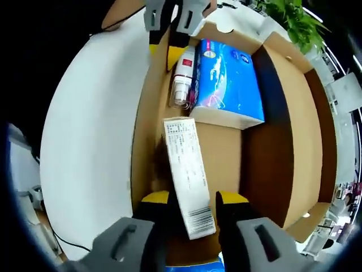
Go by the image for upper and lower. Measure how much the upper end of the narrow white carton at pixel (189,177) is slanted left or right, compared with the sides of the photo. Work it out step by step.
Ends: upper (177,116); lower (202,237)
Result: 12° left
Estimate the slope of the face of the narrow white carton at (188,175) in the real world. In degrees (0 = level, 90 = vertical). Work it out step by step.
Normal (right, down, forward): (0.16, -0.27, -0.95)
Up: (0.14, -0.19, -0.97)
Result: 5°
